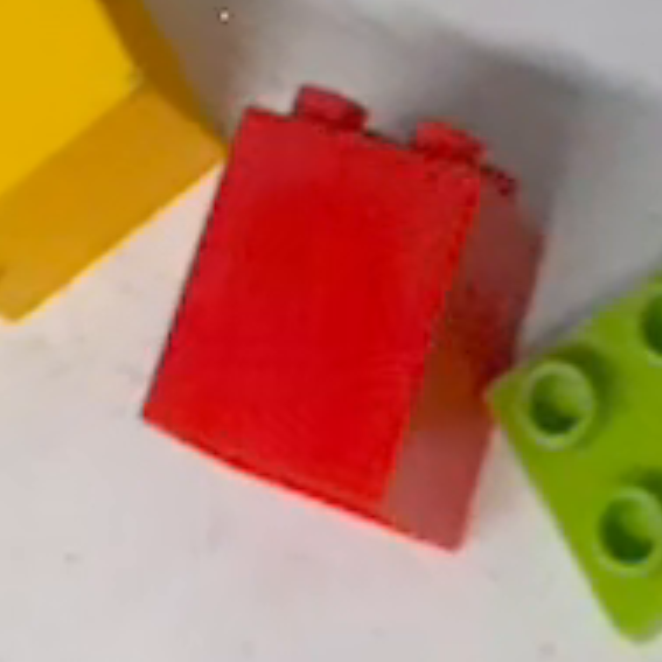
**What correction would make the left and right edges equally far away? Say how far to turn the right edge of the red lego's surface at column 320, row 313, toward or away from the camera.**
turn it 18 deg away from the camera

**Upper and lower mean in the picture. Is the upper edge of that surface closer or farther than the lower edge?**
farther

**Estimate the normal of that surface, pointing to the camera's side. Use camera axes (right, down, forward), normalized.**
(-0.30, -0.20, -0.93)

